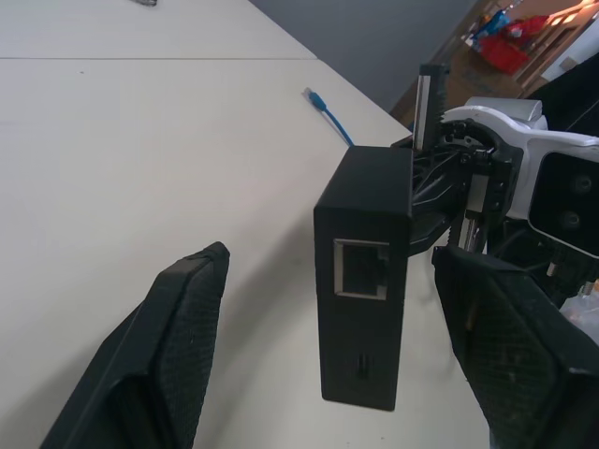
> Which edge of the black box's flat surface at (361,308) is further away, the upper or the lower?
The lower edge.
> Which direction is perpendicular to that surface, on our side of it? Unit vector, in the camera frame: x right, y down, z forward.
[-0.19, 0.39, -0.90]
